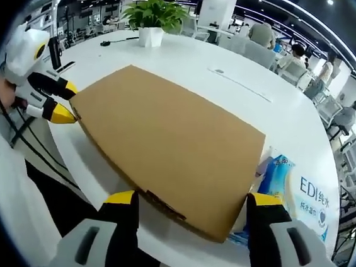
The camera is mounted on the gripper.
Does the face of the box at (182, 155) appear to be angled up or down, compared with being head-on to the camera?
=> up
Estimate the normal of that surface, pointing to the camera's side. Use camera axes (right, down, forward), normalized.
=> (0.08, -0.63, -0.77)
